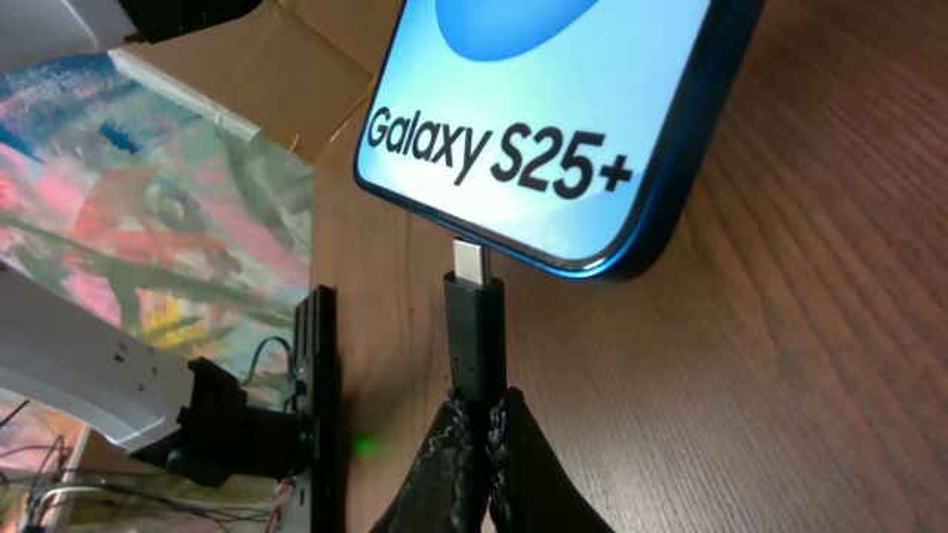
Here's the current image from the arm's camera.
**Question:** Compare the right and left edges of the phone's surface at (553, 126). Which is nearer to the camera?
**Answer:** right

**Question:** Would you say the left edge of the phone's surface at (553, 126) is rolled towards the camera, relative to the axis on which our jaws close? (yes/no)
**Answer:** no

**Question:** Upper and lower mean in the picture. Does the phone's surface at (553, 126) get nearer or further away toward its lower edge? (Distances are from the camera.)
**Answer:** nearer

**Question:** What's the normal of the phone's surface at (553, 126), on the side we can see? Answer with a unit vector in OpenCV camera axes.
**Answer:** [-0.68, -0.20, -0.71]

